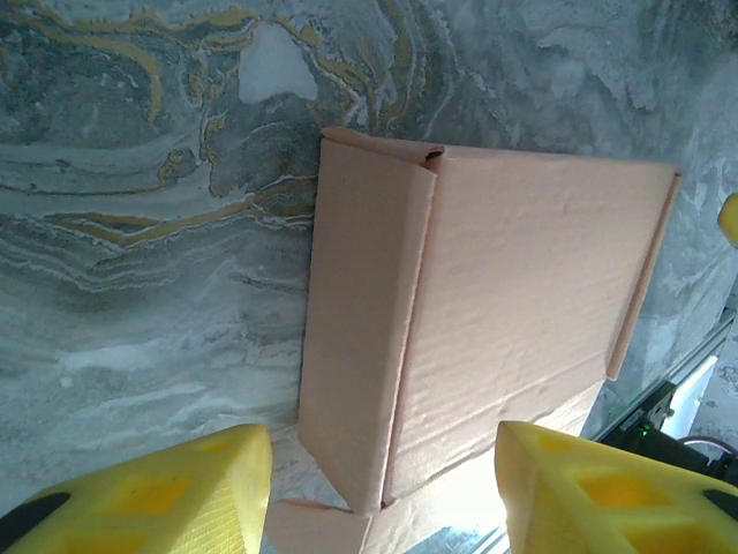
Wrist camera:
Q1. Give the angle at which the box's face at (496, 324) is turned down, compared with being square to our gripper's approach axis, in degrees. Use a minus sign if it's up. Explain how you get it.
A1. Normal (right, down, forward): x=0.61, y=0.35, z=-0.72
Fingers: x=0.02, y=-0.43, z=0.90
Result: 1

